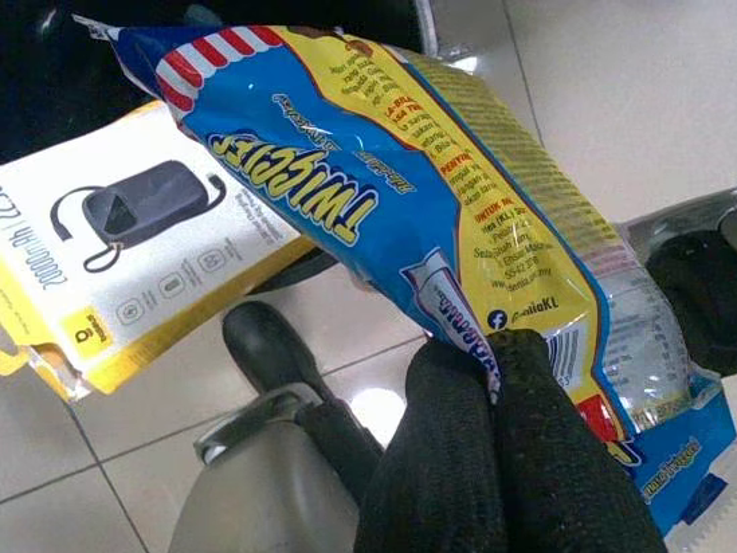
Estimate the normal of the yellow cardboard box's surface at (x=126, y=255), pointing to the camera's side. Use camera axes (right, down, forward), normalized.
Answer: x=0.25, y=-0.06, z=-0.97
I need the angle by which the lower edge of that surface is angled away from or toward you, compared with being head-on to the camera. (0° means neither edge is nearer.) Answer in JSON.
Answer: {"direction": "toward", "degrees": 5}
